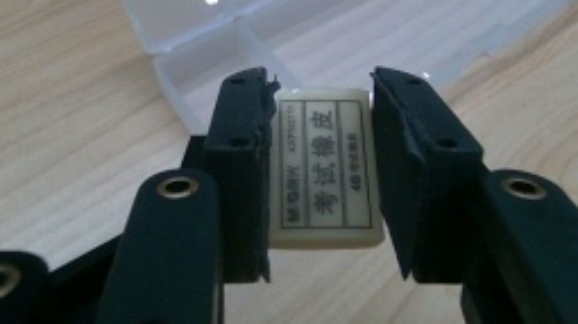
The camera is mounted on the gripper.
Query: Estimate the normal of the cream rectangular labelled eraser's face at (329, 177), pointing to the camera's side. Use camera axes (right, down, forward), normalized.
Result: [0.06, -0.46, -0.89]
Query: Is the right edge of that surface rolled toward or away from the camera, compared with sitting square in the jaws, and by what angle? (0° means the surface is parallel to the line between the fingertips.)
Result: 2 deg away
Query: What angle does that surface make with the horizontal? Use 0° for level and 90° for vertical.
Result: 2 deg
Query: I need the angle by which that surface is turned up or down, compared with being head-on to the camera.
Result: 26 deg up
